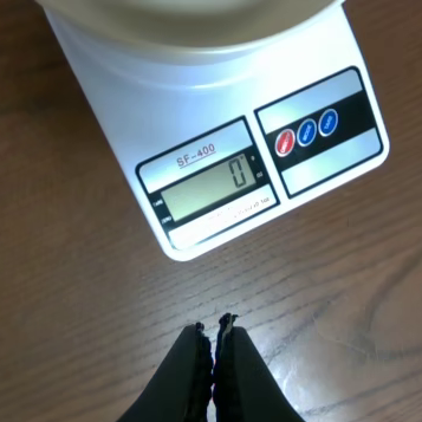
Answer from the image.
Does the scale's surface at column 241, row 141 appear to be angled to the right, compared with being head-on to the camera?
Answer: Yes.
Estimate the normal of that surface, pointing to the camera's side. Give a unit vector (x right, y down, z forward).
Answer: x=0.17, y=0.15, z=-0.97
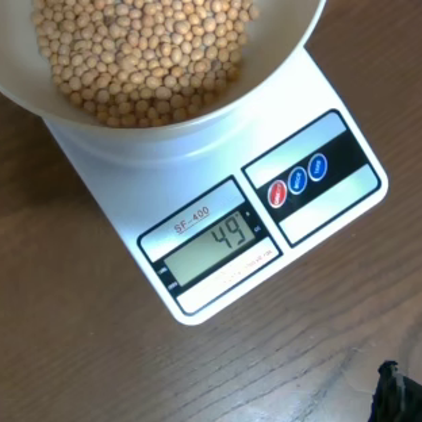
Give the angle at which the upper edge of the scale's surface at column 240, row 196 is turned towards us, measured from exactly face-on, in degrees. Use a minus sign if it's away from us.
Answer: -5
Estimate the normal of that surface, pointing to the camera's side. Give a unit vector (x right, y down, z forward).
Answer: x=0.13, y=-0.06, z=-0.99
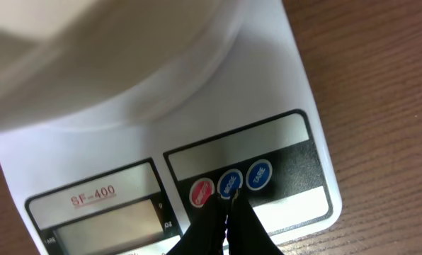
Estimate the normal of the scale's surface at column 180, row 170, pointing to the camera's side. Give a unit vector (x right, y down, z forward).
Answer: x=-0.09, y=0.12, z=-0.99
